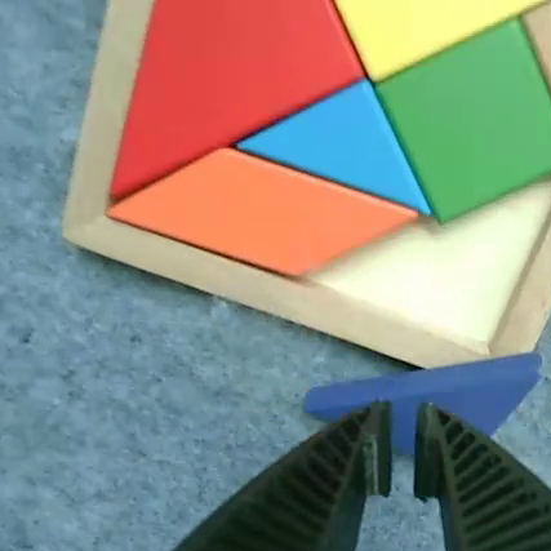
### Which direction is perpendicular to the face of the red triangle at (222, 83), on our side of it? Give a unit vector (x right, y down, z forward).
(-0.29, 0.20, -0.94)

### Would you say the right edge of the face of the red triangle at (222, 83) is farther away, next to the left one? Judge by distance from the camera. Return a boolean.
False

